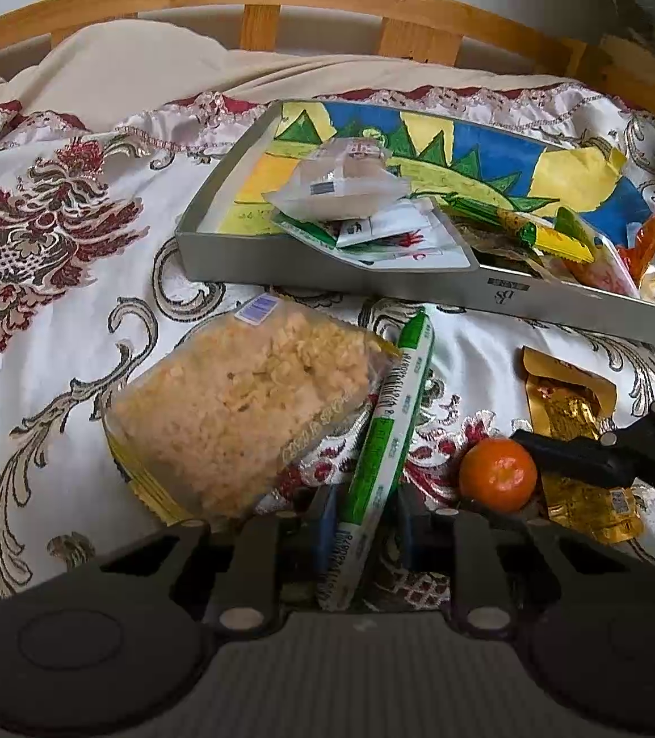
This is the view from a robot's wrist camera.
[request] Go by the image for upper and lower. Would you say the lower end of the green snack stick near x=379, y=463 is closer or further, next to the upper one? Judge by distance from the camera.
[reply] Closer
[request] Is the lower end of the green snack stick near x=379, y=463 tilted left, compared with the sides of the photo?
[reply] Yes
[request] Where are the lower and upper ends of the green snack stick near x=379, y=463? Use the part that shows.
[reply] x=330, y=611 and x=426, y=313
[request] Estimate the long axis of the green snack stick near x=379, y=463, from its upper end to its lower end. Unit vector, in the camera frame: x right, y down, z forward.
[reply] x=-0.34, y=0.68, z=-0.65
